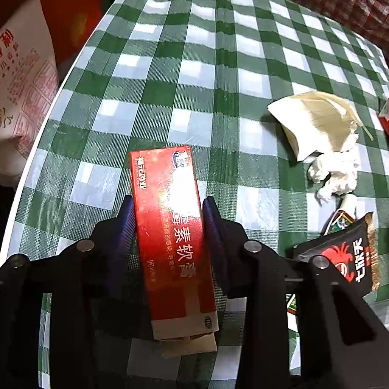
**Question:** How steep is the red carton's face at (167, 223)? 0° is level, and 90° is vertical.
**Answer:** 5 degrees

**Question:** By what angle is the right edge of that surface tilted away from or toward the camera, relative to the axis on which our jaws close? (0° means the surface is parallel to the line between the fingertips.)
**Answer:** 1 degree toward

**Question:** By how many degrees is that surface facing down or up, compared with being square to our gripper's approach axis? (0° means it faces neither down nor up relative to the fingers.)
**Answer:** 38 degrees up

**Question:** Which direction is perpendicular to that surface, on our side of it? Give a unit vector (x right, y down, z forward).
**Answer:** (0.10, -0.17, -0.98)

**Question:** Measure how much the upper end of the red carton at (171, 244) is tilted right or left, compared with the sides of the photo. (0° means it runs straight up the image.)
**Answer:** 8 degrees left

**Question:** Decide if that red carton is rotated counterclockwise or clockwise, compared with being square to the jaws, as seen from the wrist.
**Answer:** counterclockwise

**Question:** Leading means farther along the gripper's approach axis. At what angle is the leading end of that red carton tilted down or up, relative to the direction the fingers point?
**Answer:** 53 degrees up

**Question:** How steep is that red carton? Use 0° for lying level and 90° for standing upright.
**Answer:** 4 degrees

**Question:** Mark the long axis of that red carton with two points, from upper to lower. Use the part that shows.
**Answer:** (158, 148) and (185, 339)

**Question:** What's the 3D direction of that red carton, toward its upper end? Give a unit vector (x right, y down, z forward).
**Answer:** (-0.16, -0.98, 0.15)

